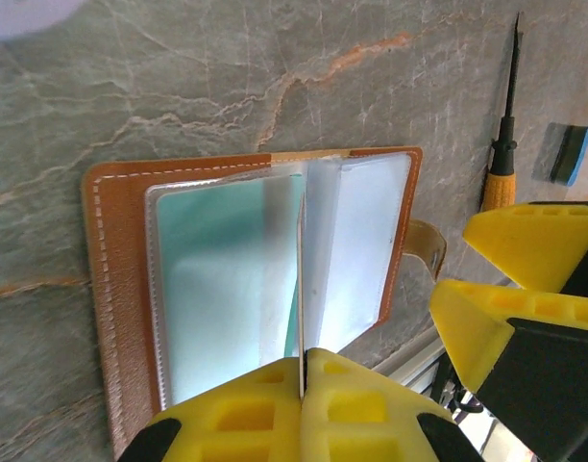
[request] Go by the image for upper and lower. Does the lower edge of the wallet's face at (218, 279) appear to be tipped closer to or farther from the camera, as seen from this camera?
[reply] farther
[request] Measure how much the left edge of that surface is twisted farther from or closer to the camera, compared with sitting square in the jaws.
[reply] 42° closer
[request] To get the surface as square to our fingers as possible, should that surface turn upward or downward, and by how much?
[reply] turn it 1° down
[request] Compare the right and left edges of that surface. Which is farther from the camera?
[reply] right
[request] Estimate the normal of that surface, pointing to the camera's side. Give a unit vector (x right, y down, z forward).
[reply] [0.64, 0.30, -0.71]
